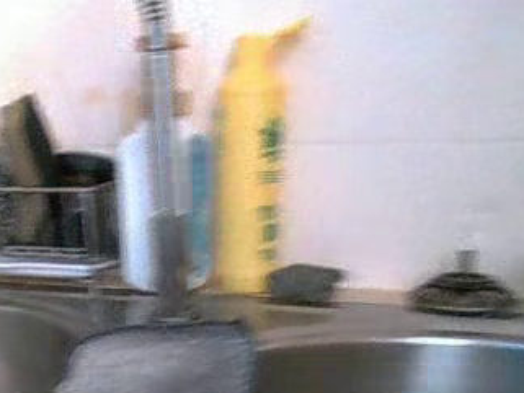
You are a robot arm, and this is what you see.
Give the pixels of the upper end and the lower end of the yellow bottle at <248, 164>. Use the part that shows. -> <253, 17> and <244, 294>
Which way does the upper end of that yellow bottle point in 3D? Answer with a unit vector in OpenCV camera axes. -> x=0.02, y=-1.00, z=-0.01
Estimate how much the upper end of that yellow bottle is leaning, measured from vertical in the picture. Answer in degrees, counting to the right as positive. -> 2
